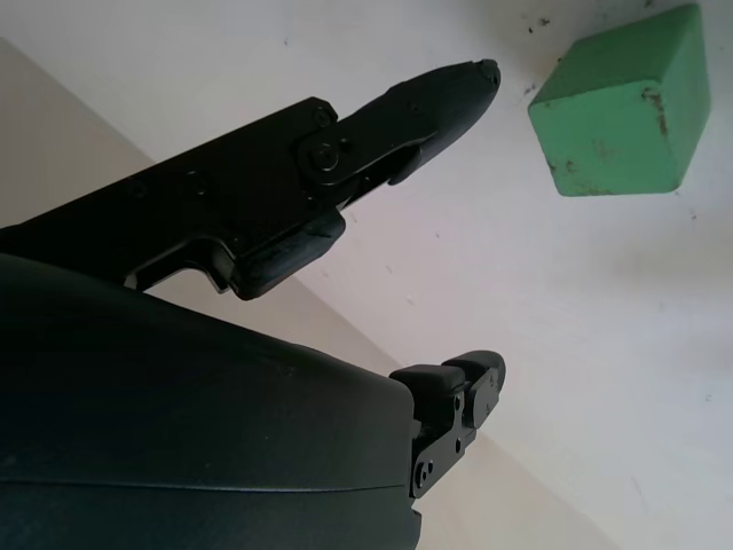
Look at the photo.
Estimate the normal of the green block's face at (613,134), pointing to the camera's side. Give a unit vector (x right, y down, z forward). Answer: (-0.56, 0.71, -0.41)
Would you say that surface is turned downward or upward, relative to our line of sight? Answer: Down.
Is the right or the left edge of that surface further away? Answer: Left.
